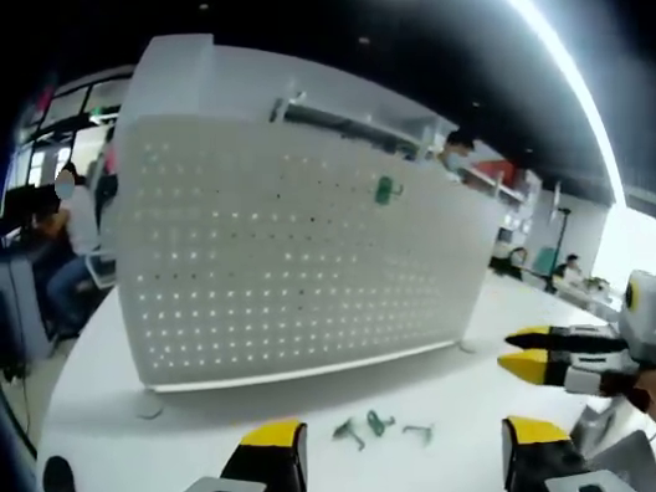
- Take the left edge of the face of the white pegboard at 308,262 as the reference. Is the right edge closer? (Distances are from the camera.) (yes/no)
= No
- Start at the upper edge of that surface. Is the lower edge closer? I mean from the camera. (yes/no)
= No
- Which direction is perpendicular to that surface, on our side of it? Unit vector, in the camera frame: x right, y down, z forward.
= x=0.38, y=0.24, z=-0.89
